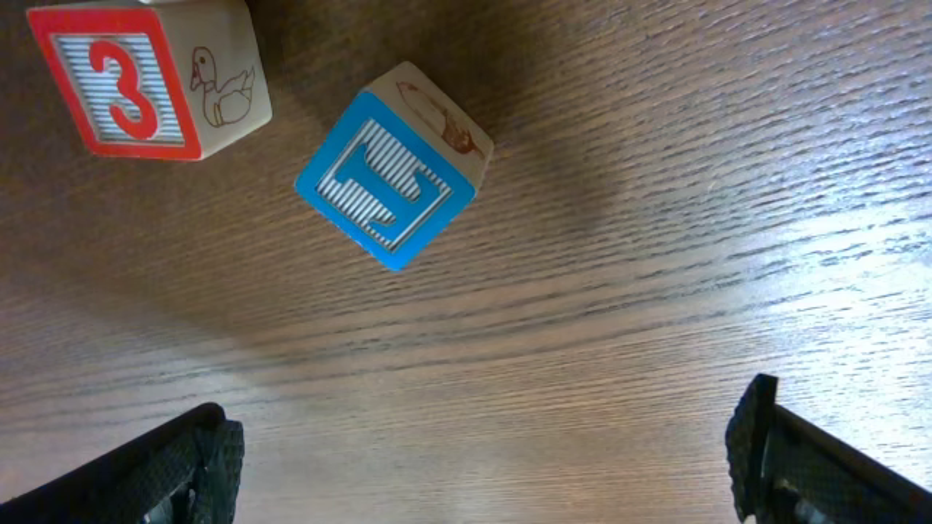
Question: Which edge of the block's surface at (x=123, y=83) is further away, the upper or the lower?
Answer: the lower edge

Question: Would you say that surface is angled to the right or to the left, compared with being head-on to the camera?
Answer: to the left

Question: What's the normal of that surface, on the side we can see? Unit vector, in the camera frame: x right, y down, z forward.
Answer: (-0.17, 0.54, -0.82)

